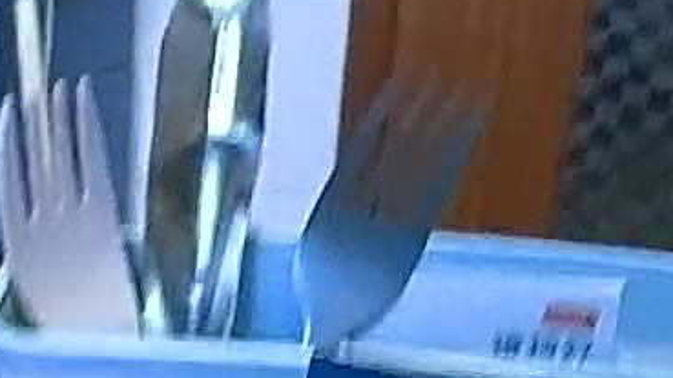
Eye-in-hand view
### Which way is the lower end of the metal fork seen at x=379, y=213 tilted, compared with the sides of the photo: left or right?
Left.

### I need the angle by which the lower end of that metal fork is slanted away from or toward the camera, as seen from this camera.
Away from the camera by 14 deg.

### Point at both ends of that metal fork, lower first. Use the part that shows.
x=316, y=348 and x=444, y=80

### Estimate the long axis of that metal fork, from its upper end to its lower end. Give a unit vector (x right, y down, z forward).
(-0.39, 0.89, 0.23)

